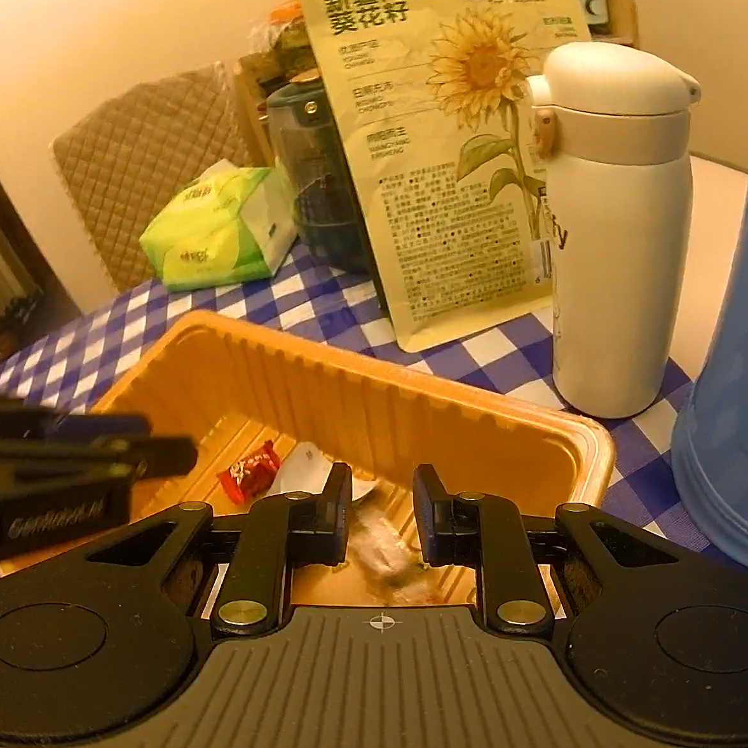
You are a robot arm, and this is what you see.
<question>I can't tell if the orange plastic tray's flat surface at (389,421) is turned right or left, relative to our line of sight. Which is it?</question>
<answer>left</answer>
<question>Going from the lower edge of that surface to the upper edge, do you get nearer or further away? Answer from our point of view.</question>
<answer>nearer</answer>
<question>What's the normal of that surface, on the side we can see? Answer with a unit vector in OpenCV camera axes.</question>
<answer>[-0.58, 0.49, -0.65]</answer>
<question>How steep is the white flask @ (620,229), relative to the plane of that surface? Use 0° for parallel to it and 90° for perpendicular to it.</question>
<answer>13°</answer>
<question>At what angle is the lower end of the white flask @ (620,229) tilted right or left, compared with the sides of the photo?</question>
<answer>left by 2°</answer>
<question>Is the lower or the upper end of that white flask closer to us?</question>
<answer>the upper end</answer>
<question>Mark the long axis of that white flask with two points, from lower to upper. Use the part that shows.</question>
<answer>(602,417) and (613,42)</answer>
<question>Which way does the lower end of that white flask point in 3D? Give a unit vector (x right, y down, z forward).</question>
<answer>[0.24, 0.70, 0.67]</answer>
